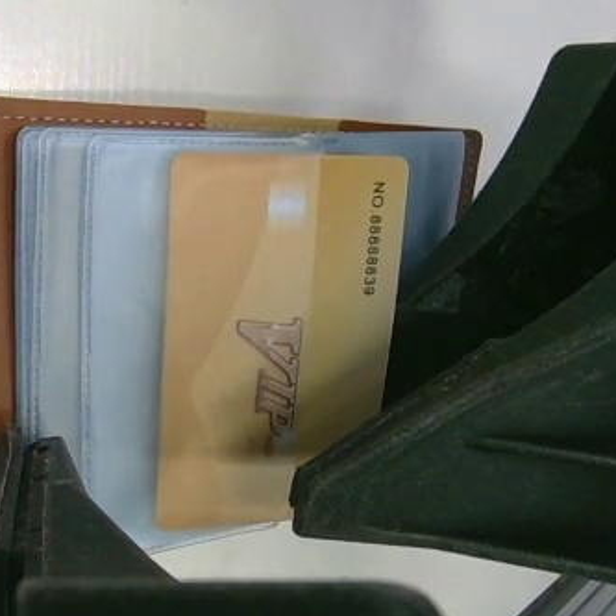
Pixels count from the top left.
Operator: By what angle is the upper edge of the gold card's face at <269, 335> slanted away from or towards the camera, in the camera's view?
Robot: 13° towards
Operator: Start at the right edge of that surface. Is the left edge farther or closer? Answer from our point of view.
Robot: closer
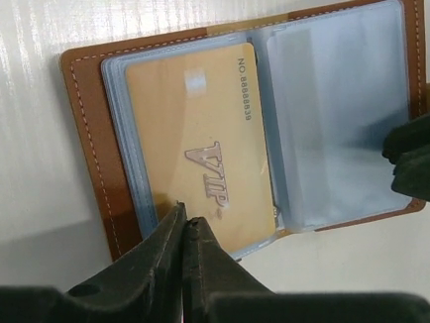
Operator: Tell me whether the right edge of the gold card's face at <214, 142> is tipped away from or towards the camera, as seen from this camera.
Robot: away
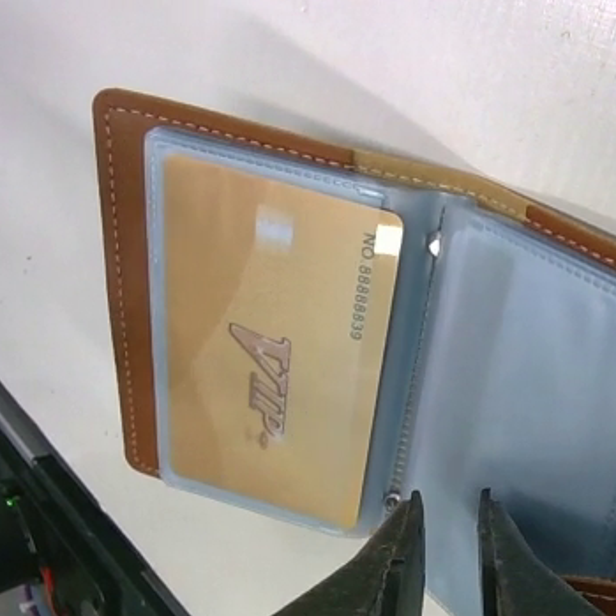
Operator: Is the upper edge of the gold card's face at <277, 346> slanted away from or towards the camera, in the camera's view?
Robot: towards
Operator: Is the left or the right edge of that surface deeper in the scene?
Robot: left
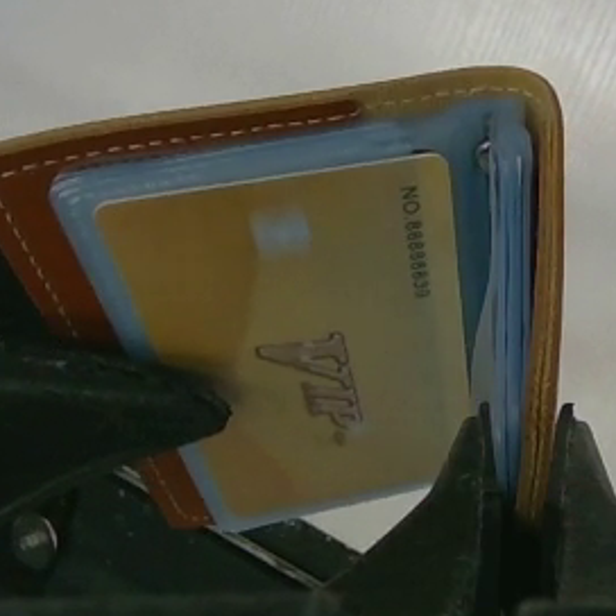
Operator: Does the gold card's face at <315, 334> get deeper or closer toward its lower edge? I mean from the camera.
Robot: deeper
